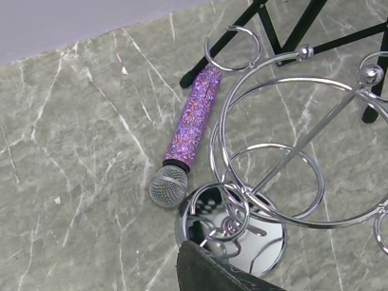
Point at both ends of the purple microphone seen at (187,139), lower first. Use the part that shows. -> (162,206) and (213,66)
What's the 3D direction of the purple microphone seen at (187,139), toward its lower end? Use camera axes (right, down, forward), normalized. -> x=-0.25, y=0.77, z=-0.59
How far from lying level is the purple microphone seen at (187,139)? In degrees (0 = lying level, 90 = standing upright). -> 4°
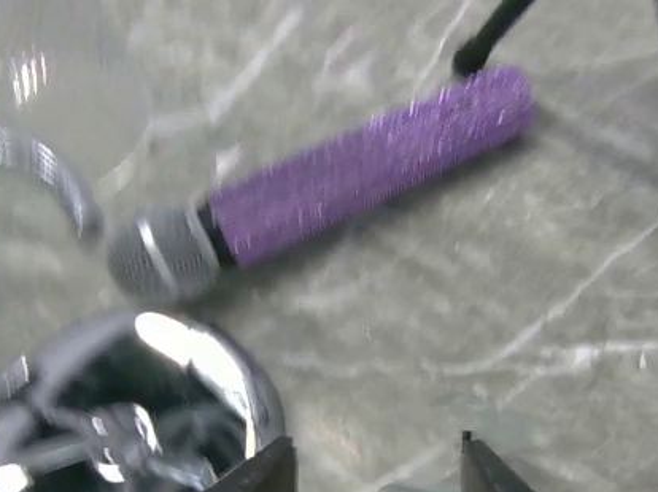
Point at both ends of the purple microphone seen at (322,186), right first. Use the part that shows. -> (531,89) and (117,283)
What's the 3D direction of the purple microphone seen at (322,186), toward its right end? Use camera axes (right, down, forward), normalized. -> x=0.88, y=-0.43, z=0.18
